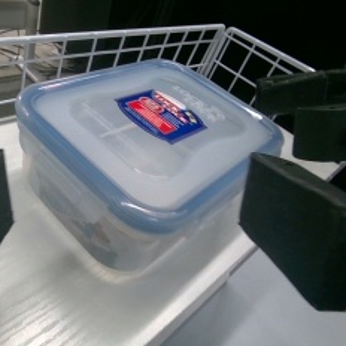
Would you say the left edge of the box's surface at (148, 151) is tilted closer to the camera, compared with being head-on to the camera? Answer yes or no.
yes
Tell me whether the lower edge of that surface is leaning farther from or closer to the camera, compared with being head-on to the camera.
closer
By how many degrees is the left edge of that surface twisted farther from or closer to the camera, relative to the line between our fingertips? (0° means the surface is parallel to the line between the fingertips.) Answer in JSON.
{"direction": "closer", "degrees": 12}
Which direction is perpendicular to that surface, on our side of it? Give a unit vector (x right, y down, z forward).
(0.35, -0.68, -0.64)
